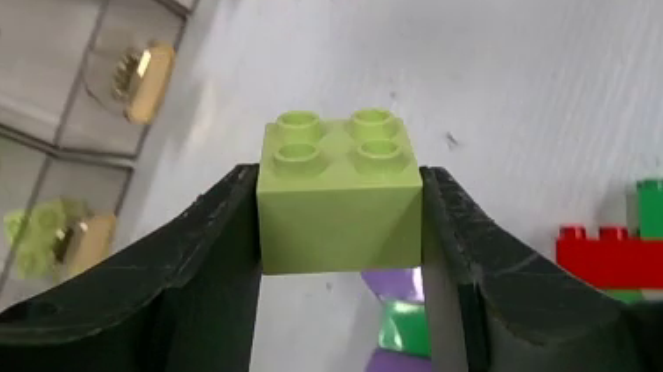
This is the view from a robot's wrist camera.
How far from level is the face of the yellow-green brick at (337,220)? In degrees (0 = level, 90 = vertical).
38 degrees.
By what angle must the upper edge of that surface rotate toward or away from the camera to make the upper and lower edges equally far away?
Turn it away from the camera by 35 degrees.
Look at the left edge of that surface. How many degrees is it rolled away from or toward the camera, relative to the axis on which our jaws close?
Toward by 2 degrees.
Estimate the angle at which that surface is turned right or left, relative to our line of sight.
Left by 1 degree.
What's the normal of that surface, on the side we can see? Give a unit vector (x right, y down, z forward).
x=-0.02, y=0.54, z=-0.84
